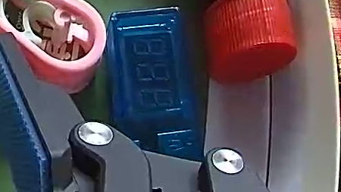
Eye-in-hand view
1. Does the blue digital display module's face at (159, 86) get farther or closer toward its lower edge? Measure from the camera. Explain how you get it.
Normal (right, down, forward): (0.22, -0.32, -0.92)
Result: closer
